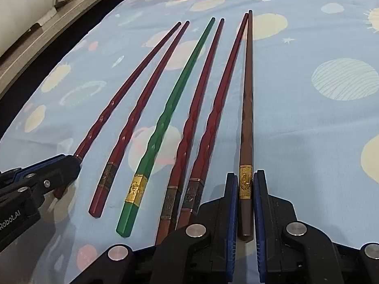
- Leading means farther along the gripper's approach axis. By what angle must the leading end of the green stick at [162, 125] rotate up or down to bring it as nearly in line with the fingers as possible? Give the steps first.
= Ends: upper [214, 17]; lower [121, 236]
Axis, lower to upper (right, down, forward): [0.26, -0.80, 0.53]
Fingers: [0.21, -0.34, 0.92]
Result: turn it 34 deg down
